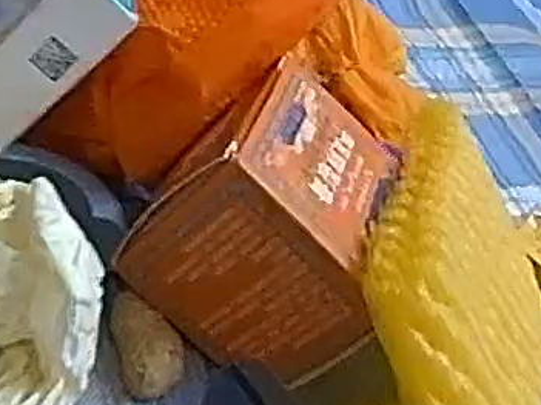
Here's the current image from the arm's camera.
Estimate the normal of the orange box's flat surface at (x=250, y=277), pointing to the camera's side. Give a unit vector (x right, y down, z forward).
x=-0.29, y=0.54, z=-0.79
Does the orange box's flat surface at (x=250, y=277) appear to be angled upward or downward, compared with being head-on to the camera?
down
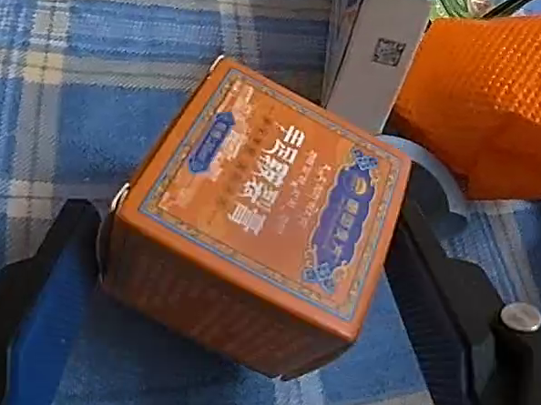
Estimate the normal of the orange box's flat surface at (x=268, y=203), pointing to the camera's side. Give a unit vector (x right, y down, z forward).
x=0.31, y=-0.39, z=-0.87
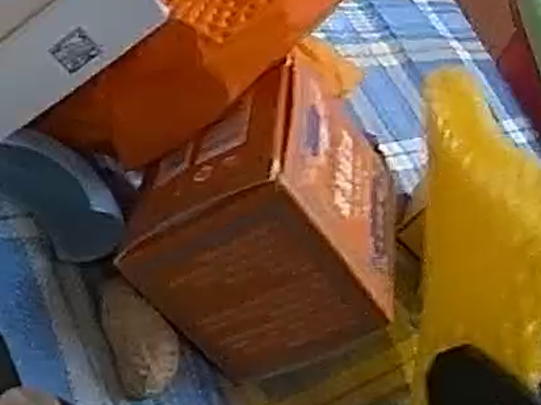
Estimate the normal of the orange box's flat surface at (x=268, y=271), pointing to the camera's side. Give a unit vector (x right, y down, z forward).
x=-0.10, y=0.67, z=-0.74
